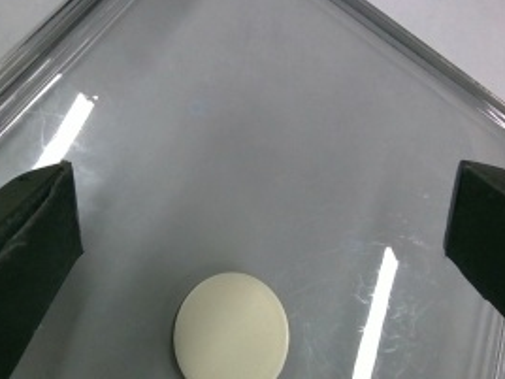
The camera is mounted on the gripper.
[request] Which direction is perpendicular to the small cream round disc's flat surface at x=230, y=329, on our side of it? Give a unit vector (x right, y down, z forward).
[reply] [0.38, -0.25, -0.89]
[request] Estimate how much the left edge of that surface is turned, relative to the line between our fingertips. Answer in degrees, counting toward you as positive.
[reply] 19
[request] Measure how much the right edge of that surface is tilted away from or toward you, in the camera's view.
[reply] away by 20°
